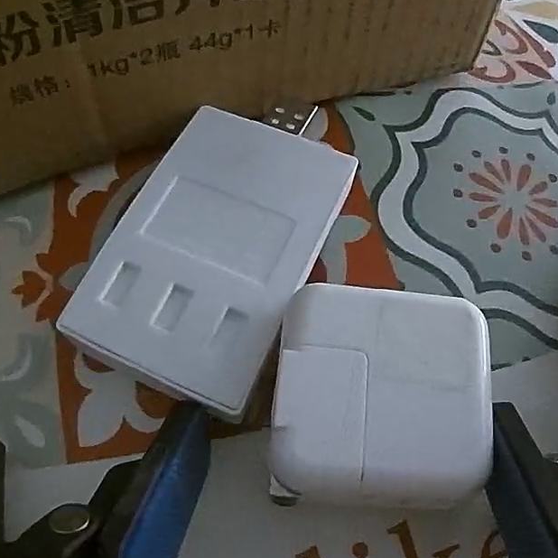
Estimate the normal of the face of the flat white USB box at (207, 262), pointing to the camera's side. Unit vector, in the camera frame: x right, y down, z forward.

(0.01, -0.44, -0.90)

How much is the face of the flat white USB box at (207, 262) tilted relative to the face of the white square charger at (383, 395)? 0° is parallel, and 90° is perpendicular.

2°

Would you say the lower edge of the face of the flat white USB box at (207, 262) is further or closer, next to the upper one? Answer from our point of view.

Closer

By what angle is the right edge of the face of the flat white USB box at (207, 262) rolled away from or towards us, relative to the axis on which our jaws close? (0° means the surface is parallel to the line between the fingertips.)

Away from us by 6°

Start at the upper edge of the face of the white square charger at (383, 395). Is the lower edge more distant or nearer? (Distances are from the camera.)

Nearer

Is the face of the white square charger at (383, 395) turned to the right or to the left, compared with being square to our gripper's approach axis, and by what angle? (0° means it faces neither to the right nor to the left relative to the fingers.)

To the right by 7°

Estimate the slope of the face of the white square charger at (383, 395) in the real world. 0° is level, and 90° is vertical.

1°

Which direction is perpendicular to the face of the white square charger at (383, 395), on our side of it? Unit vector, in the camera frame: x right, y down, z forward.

(0.00, -0.48, -0.88)

